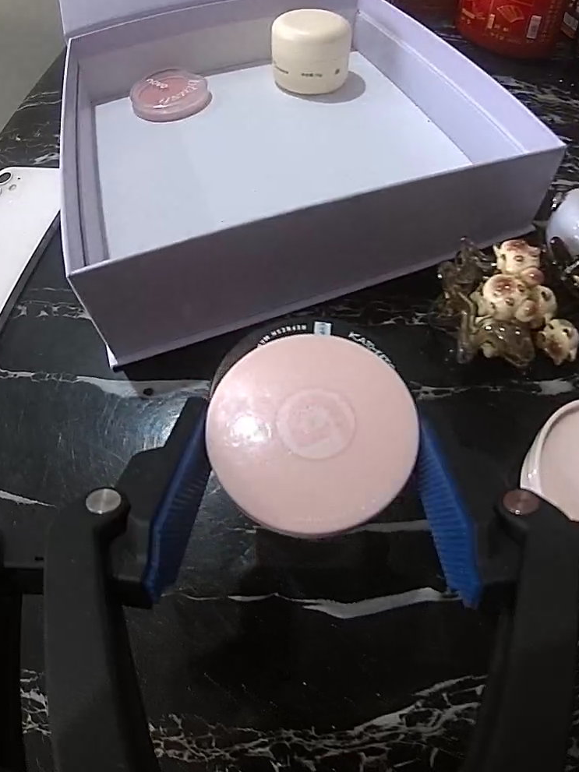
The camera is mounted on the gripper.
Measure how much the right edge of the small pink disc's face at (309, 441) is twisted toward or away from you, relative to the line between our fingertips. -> away from me by 1°
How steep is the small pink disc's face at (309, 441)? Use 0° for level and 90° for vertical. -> 2°
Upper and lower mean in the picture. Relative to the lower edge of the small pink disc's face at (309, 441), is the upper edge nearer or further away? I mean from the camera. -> further away
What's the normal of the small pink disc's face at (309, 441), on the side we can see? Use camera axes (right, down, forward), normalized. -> [-0.02, -0.37, -0.93]
